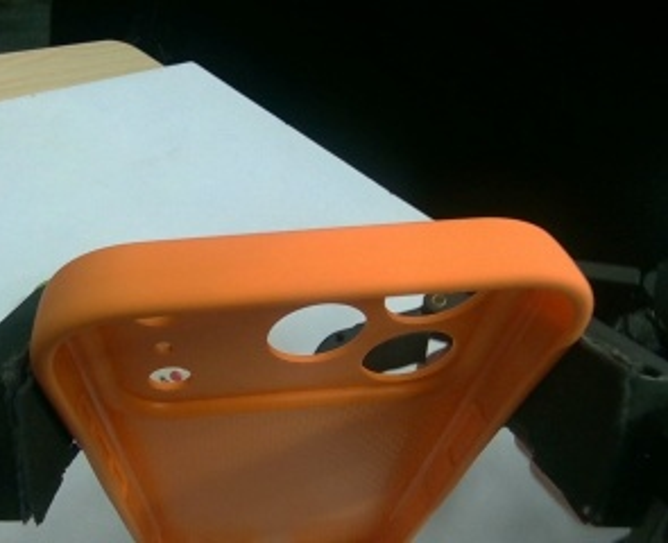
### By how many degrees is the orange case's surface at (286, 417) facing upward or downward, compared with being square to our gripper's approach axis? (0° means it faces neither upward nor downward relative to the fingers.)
Downward by 23°

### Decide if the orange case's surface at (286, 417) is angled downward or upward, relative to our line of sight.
Downward

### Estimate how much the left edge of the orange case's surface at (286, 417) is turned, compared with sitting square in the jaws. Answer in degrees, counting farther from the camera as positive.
-5

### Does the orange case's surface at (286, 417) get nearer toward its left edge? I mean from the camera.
Yes

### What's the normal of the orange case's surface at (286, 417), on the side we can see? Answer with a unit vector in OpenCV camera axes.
[0.21, 0.66, -0.72]

